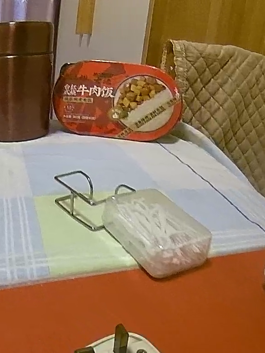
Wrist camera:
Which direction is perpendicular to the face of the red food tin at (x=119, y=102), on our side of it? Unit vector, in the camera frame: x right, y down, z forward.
(-0.02, 0.10, -0.99)
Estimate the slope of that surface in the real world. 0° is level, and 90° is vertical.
74°.
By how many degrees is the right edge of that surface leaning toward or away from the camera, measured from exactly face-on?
3° toward the camera.
